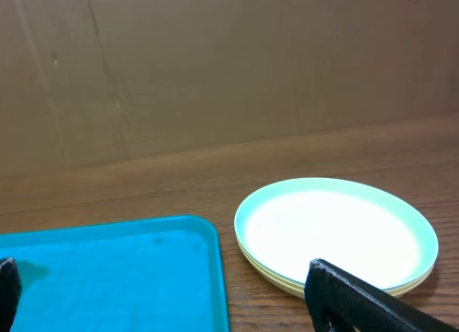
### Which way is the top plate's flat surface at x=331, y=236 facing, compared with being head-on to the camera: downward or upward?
up

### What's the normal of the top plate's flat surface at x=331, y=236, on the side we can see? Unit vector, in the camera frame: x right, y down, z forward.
x=-0.11, y=-0.87, z=-0.48

